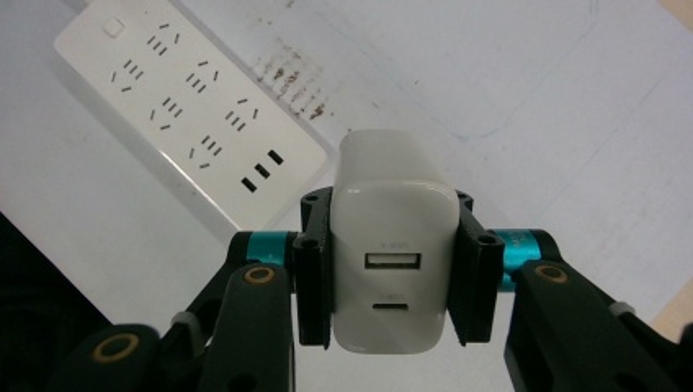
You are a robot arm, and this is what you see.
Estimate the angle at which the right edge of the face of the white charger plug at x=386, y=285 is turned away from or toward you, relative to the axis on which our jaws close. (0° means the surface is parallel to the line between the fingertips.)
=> 1° toward me
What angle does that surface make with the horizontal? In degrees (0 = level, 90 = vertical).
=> 22°
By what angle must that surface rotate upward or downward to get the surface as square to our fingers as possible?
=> Turn it 1° upward
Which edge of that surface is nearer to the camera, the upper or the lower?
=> The upper edge
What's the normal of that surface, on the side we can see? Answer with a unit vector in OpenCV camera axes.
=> x=-0.01, y=0.32, z=-0.95
